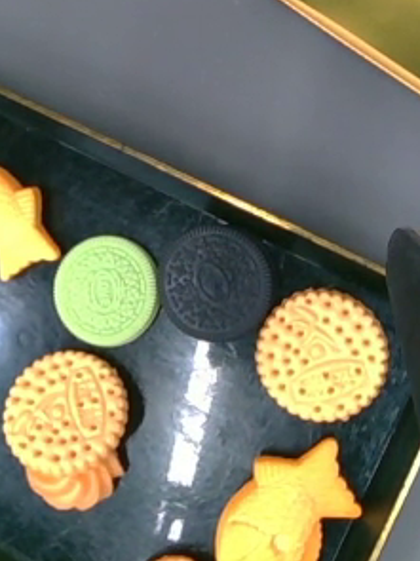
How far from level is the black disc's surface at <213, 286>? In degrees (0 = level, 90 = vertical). 1 degree
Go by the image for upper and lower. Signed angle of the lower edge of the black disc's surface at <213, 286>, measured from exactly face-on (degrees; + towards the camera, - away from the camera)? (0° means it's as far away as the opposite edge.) -2
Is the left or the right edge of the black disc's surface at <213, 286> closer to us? the right edge
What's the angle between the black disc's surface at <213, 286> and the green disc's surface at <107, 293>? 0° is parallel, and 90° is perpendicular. 2 degrees
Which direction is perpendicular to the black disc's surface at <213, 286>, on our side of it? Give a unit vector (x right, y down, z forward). [-0.20, 0.03, -0.98]
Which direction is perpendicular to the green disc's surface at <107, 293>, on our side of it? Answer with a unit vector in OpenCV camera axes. [-0.21, 0.00, -0.98]
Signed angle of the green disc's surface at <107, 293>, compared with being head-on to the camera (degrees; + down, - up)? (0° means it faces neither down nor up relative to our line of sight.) 1
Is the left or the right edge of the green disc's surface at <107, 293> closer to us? the right edge
